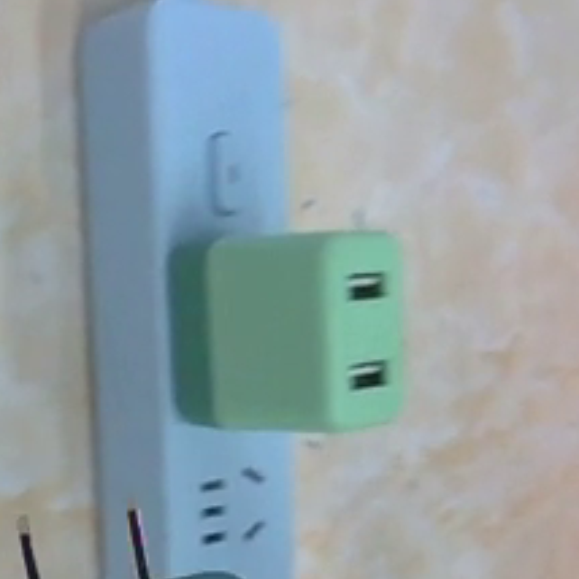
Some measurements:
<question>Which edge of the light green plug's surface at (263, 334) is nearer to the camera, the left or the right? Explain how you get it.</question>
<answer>Normal (right, down, forward): [-0.62, 0.03, -0.78]
Result: Right</answer>
